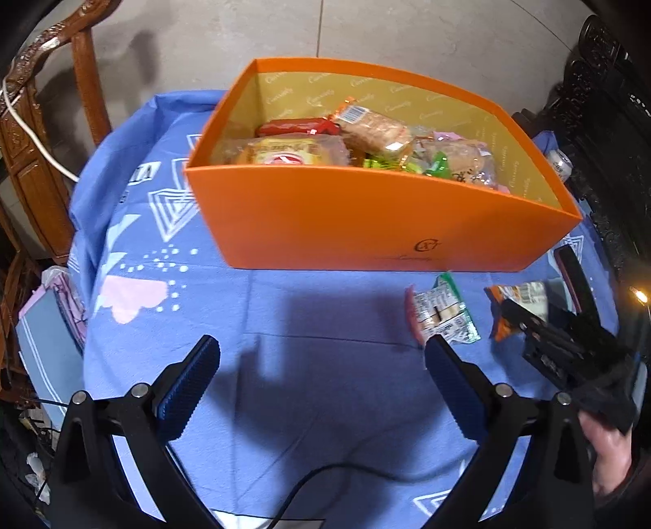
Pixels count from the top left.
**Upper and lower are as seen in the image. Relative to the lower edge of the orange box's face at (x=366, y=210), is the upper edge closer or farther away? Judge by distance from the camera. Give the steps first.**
Normal (right, down, forward): (0.03, 0.89, -0.45)
Result: Closer

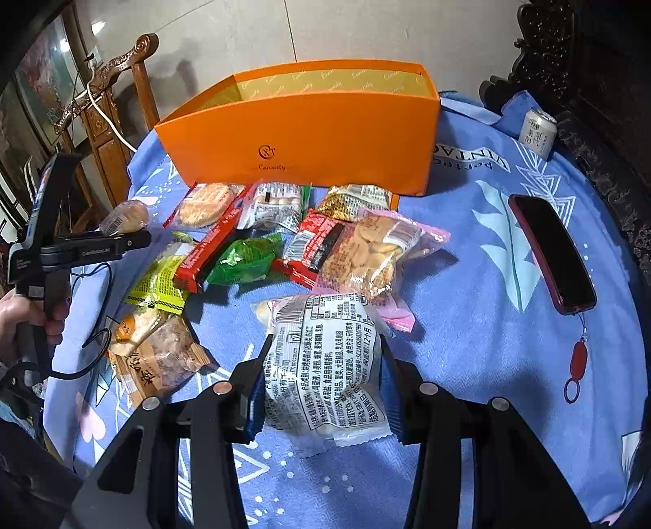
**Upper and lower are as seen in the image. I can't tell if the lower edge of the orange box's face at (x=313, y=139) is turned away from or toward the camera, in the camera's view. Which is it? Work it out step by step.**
Normal (right, down, forward): (-0.24, 0.82, -0.52)
Result: Away from the camera

